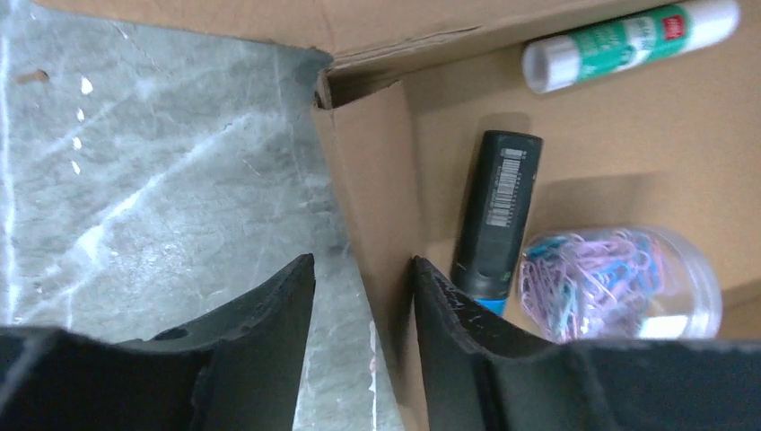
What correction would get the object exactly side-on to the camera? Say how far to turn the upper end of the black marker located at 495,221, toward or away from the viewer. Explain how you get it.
Ends: upper 518,133; lower 472,307
Axis, lower to upper (right, down, forward): (0.18, -0.95, -0.24)
Result: turn it 12 deg away from the viewer
